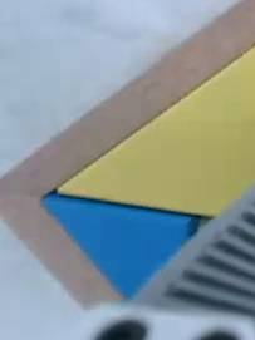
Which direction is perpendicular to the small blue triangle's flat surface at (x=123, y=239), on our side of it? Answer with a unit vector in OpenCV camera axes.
(-0.41, 0.32, -0.85)
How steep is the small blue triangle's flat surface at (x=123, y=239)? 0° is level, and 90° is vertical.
2 degrees
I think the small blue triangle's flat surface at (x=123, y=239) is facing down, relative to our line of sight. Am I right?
yes
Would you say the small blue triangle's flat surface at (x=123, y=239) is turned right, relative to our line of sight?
no
